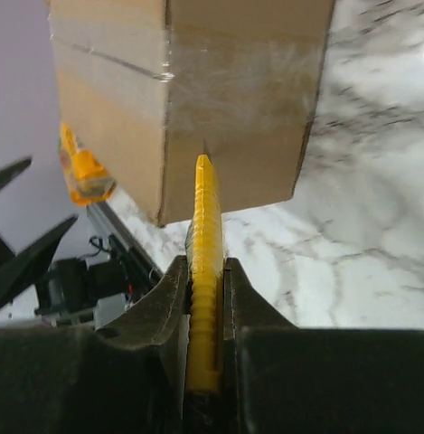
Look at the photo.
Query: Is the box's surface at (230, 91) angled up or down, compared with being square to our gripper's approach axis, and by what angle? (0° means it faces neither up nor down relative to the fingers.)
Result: 21° up
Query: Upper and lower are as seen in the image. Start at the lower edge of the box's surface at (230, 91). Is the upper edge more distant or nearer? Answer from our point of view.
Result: nearer
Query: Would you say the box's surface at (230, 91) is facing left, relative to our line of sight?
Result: no
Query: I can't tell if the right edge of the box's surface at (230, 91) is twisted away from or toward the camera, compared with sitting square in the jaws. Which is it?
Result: away
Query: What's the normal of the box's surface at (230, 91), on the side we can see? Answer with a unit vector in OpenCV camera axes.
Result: (0.50, 0.40, -0.77)
